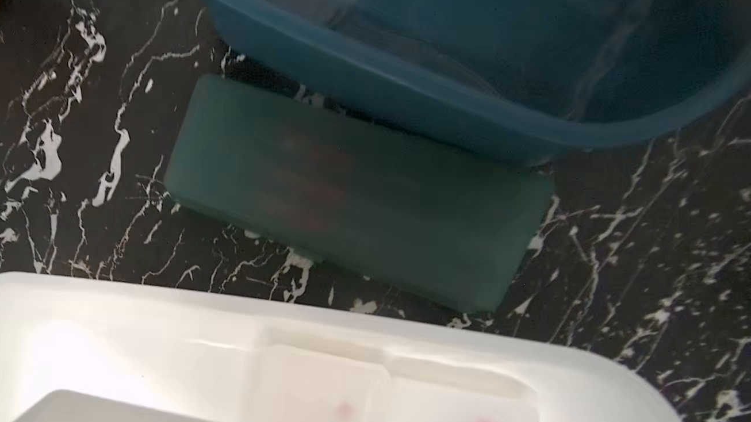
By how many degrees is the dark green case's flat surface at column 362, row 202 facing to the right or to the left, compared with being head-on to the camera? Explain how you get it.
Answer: Normal (right, down, forward): x=0.21, y=-0.21, z=-0.95
Result: 11 degrees right
